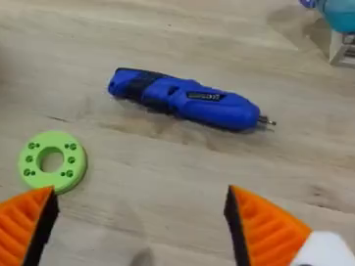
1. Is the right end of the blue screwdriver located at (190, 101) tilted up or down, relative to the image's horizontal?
down
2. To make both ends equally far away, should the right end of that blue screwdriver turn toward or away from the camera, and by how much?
turn it away from the camera by 8°
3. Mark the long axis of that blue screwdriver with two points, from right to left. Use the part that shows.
(275, 124) and (110, 79)
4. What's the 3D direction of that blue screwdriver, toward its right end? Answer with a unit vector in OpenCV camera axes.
x=0.94, y=0.29, z=-0.15
